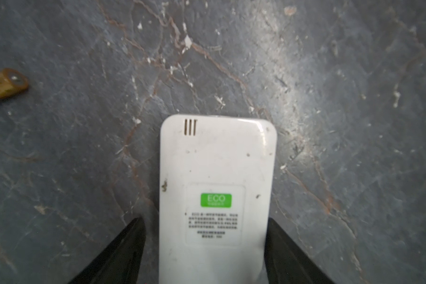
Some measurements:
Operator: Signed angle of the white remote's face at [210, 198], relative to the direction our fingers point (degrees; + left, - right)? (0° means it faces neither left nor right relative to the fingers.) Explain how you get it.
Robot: Normal (right, down, forward): (0.07, 0.17, -0.98)
Fingers: (-0.07, -0.47, 0.88)
Result: 1
